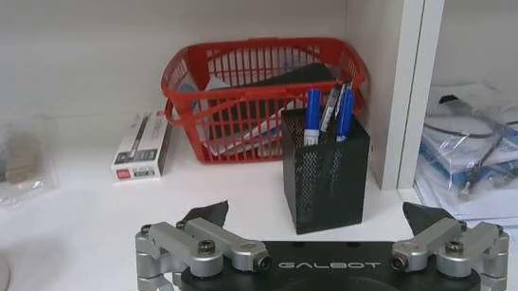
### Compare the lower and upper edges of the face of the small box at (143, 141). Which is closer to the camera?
lower

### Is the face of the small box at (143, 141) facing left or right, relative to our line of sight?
left

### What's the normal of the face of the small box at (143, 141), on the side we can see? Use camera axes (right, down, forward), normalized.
[-0.07, -0.82, -0.56]

